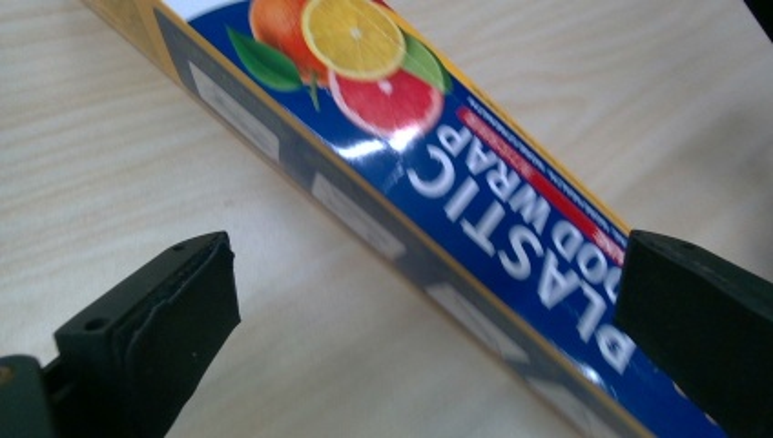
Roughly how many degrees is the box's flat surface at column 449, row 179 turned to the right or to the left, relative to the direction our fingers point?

Right by 16°

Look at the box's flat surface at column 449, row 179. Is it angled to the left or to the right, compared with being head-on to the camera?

Right

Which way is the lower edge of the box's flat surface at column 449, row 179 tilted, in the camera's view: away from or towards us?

Towards

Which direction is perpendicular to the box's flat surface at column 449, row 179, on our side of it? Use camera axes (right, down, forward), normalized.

(0.24, -0.23, -0.94)

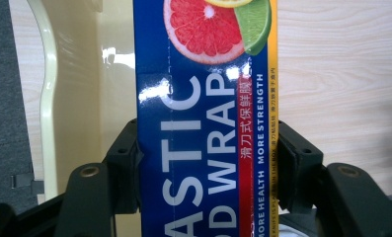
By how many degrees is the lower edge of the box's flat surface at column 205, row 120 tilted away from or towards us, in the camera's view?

Away by 2°

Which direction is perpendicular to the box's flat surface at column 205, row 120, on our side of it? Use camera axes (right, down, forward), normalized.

(0.09, 0.03, -1.00)

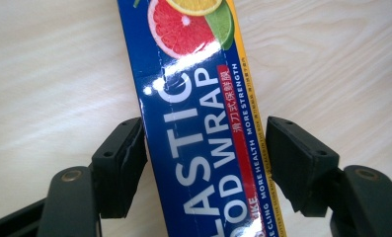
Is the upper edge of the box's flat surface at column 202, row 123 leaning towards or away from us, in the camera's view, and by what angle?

Away by 3°

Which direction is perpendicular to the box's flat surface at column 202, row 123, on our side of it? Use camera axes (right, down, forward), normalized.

(0.17, -0.08, -0.98)

